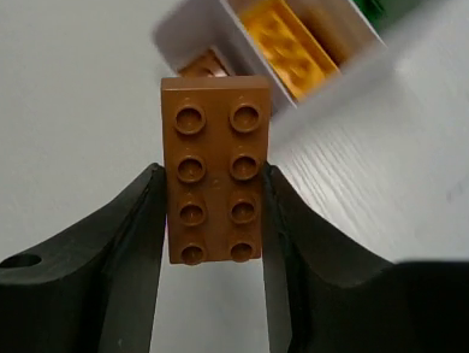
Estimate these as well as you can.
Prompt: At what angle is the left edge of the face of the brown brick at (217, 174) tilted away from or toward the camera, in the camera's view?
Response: Toward by 4 degrees.

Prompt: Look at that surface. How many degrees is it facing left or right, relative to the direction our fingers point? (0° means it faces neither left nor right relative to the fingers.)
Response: Right by 6 degrees.

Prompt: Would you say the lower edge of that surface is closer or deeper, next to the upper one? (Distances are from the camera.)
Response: Deeper.

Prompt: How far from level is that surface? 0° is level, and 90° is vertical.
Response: 38 degrees.

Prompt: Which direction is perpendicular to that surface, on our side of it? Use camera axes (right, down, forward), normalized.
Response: (0.09, 0.50, -0.86)

